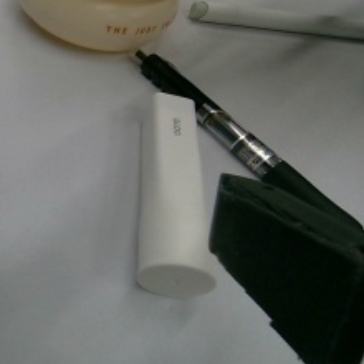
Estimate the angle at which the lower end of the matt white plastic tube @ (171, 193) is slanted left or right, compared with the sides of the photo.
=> 2° right
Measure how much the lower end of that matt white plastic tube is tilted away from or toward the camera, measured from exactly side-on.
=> 41° toward
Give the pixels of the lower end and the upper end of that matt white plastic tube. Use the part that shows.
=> (174, 297) and (166, 92)
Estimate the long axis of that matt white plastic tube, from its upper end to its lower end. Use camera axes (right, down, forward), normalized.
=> (0.04, 0.77, -0.63)
